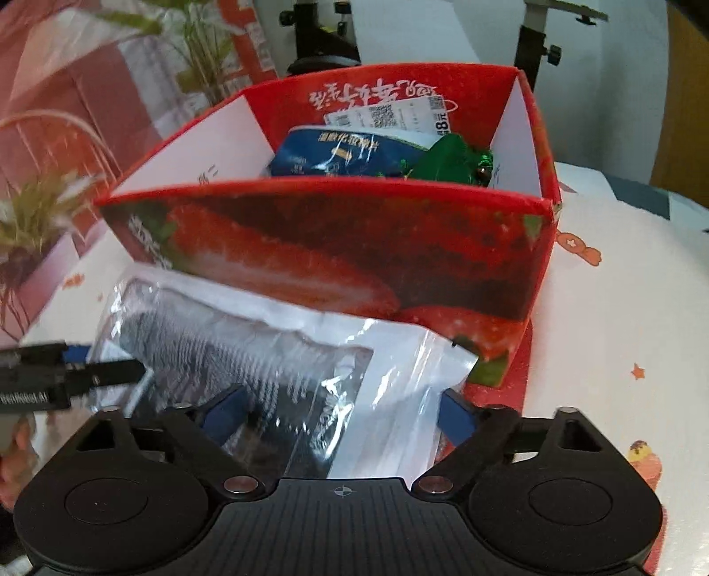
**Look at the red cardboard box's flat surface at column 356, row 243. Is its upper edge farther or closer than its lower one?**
closer

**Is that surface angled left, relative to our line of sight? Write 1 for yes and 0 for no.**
1

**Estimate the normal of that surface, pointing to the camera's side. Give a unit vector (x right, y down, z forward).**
[-0.38, 0.72, -0.58]

